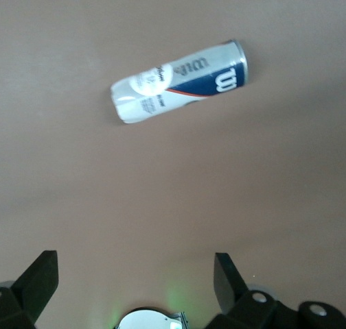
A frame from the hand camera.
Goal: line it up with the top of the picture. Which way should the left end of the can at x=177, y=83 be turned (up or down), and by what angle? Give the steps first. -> Ends: left x=115, y=107; right x=245, y=57
Result: turn it up by 21°
